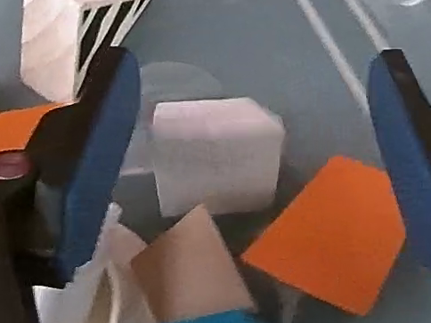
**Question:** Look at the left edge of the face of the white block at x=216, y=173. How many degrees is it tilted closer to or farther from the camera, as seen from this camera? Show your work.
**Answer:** Normal (right, down, forward): (0.06, 0.69, -0.73)
Result: Closer by 5 degrees.

